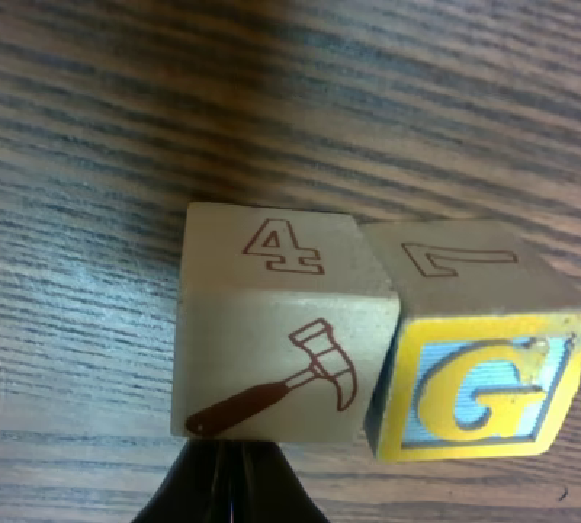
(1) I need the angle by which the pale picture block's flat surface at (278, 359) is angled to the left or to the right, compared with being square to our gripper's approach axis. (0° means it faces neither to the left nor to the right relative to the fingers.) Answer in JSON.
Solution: {"direction": "right", "degrees": 2}
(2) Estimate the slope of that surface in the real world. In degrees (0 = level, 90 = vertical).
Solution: 5 degrees.
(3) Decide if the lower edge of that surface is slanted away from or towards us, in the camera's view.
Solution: Away.
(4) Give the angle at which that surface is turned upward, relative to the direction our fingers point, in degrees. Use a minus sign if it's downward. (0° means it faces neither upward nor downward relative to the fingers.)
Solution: 0
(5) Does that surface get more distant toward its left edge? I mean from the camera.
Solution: No.
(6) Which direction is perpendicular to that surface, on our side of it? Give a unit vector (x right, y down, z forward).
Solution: x=0.15, y=0.42, z=-0.89
